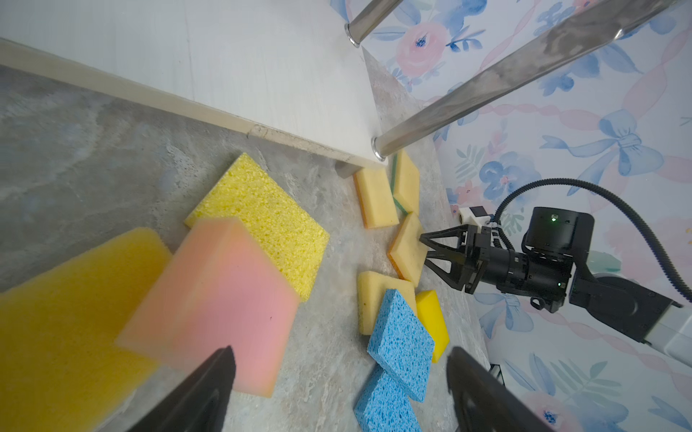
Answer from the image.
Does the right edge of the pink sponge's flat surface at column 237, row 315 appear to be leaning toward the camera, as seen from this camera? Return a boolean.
false
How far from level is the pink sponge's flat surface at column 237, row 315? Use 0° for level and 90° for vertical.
26°
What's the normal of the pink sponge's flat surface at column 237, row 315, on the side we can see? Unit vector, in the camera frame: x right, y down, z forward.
[0.95, -0.04, -0.30]
